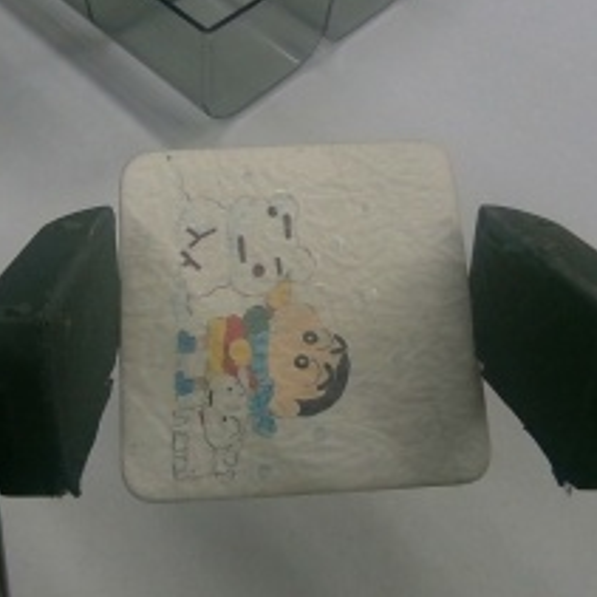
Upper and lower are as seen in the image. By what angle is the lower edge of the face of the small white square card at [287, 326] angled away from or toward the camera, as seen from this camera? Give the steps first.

Normal (right, down, forward): x=0.08, y=-0.17, z=-0.98
Result: 7 degrees toward.

